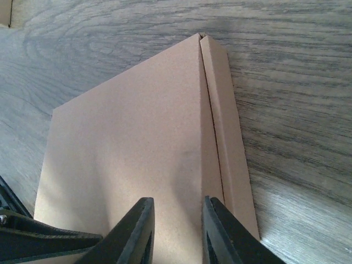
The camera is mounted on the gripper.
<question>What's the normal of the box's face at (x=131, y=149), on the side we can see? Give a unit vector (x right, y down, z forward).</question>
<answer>x=-0.62, y=-0.19, z=-0.76</answer>
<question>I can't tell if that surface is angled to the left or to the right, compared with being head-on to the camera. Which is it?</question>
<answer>To the left</answer>
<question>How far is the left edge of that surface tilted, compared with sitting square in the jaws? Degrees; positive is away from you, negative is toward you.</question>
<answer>38</answer>
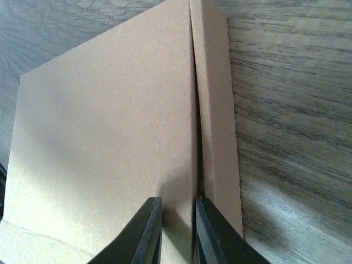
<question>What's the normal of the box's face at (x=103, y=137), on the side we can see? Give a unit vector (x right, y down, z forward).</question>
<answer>x=-0.55, y=-0.07, z=-0.83</answer>
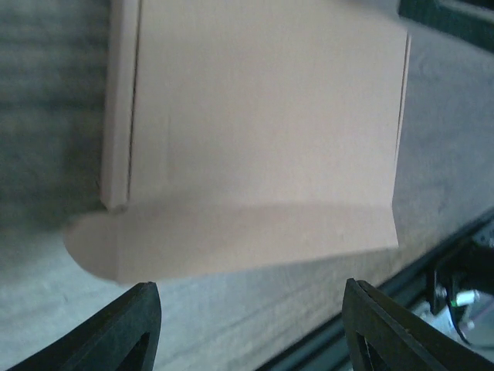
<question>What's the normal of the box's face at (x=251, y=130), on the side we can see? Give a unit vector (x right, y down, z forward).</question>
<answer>x=0.57, y=0.06, z=-0.82</answer>
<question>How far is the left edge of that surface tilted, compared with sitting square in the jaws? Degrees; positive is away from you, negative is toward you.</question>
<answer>-35</answer>
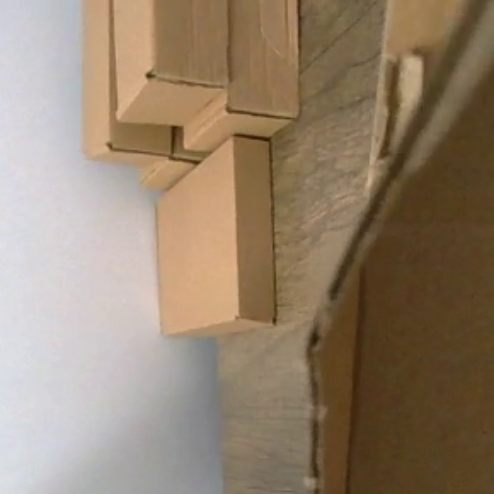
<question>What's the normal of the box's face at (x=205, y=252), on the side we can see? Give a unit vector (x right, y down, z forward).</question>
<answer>x=-0.91, y=-0.04, z=-0.41</answer>
